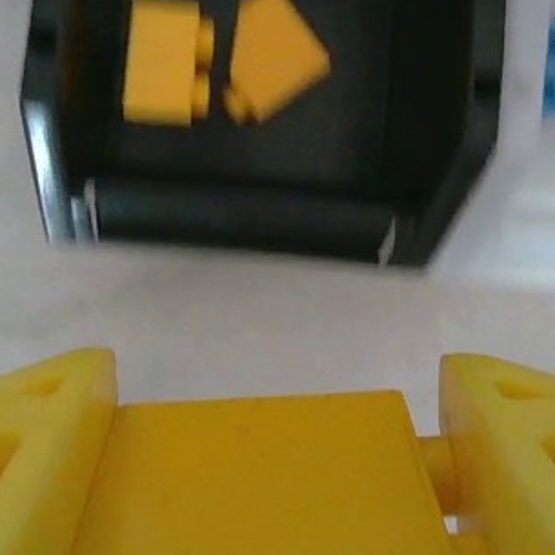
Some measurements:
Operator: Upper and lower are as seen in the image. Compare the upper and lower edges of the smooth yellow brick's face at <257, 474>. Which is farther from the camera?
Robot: the upper edge
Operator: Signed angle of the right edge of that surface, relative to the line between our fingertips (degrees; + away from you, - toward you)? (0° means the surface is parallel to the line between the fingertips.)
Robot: -2
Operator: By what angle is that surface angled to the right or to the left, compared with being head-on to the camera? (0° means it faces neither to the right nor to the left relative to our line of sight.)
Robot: 4 degrees to the left
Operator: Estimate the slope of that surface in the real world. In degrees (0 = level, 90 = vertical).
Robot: 69 degrees
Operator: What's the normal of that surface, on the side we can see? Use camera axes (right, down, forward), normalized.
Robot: (-0.03, -0.85, -0.52)
